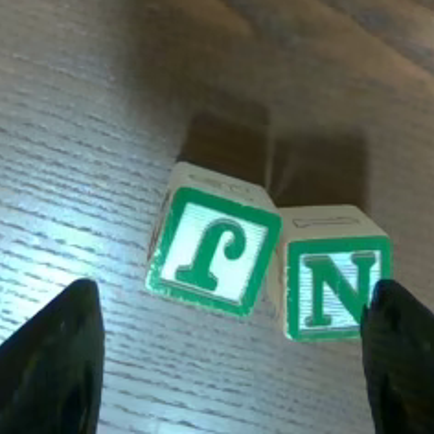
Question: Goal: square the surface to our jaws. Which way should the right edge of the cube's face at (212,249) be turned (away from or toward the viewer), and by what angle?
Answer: turn it toward the viewer by 5°

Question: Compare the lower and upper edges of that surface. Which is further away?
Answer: lower

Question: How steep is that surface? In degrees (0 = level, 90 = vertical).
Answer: 2°

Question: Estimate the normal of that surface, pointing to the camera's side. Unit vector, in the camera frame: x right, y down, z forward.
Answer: x=0.07, y=0.30, z=-0.95

